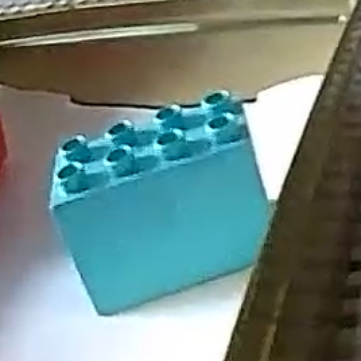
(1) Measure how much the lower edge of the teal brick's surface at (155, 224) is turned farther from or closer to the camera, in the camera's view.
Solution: farther by 30°
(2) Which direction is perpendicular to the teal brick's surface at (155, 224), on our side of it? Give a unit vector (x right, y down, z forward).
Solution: [0.09, 0.46, -0.89]
